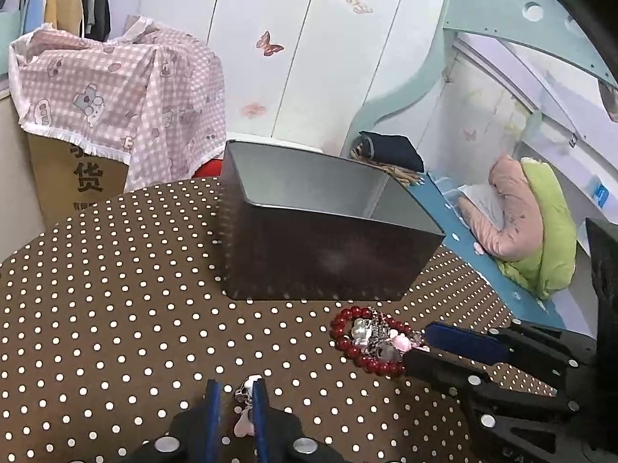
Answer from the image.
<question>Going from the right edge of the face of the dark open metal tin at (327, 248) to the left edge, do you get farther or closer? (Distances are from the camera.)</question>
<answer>Closer</answer>
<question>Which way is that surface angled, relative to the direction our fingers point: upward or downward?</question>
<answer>Downward</answer>
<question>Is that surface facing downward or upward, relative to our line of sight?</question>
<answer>Downward</answer>
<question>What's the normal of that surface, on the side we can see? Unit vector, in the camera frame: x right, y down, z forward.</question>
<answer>x=0.29, y=0.61, z=-0.74</answer>
